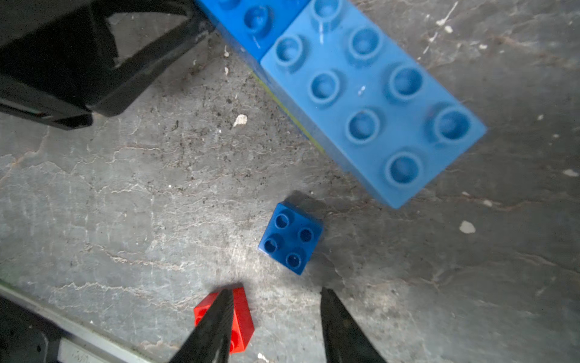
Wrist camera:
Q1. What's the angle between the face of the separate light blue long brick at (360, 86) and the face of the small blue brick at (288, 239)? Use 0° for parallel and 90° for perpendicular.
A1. 1 deg

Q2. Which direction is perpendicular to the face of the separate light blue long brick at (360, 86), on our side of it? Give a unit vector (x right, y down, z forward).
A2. [-0.18, -0.05, -0.98]

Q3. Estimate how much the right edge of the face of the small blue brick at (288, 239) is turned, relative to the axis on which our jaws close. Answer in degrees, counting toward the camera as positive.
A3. 12

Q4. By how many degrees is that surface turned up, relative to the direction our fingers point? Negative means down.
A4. 30

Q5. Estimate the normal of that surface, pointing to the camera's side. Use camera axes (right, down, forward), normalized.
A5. [-0.16, -0.06, -0.98]

